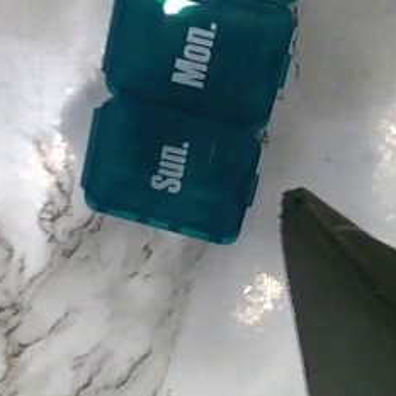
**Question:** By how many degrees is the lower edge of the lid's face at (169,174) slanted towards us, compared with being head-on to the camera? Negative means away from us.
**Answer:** -19

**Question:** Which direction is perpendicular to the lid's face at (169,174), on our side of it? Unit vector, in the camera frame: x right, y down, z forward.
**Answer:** x=-0.11, y=0.35, z=-0.93

